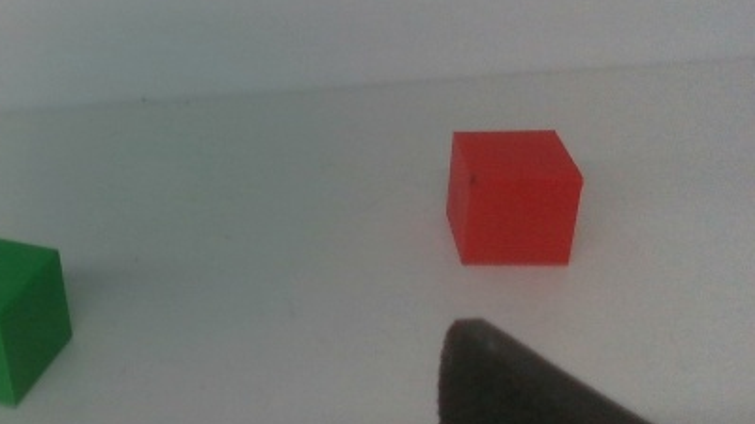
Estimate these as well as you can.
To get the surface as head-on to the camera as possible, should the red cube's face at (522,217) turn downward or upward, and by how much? Turn it 35° upward
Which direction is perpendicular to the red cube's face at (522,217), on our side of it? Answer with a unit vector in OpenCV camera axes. [0.06, 0.57, -0.82]
